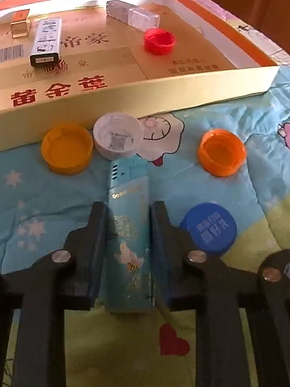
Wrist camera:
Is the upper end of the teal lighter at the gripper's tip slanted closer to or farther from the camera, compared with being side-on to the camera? farther
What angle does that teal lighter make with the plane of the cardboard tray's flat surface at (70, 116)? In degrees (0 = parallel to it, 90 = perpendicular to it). 69°
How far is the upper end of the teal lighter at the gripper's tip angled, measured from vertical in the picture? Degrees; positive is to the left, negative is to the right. -1
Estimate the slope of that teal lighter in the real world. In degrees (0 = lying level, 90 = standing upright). 3°
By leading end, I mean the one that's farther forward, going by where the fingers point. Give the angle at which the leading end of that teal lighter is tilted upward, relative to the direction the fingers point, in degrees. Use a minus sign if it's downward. 39
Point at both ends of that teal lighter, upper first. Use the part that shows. (128, 156) and (127, 313)
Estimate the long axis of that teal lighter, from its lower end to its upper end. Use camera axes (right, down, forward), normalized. x=-0.02, y=-0.91, z=0.42
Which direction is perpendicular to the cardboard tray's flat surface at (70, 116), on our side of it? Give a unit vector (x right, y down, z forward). x=0.38, y=0.85, z=-0.36
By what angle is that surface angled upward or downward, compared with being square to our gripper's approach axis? down by 39°
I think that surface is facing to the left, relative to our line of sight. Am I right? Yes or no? no
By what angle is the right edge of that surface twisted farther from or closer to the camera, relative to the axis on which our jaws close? farther by 21°
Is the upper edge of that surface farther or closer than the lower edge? closer
